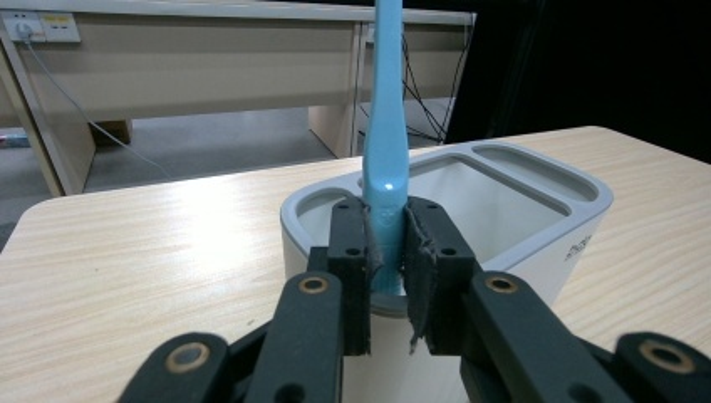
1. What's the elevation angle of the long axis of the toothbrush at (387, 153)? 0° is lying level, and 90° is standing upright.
69 degrees
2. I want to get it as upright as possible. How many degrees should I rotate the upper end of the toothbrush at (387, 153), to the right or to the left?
turn it right by 8 degrees
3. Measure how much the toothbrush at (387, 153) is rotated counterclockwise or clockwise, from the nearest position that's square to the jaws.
CCW by 1 degree
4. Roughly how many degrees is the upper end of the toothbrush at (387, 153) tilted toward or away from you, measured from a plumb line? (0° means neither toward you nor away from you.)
away by 20 degrees
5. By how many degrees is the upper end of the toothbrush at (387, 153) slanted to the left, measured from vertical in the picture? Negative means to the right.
0
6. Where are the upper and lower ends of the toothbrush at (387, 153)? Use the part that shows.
(386, 0) and (387, 293)
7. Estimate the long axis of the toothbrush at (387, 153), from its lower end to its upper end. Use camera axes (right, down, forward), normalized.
(-0.02, -0.98, -0.20)
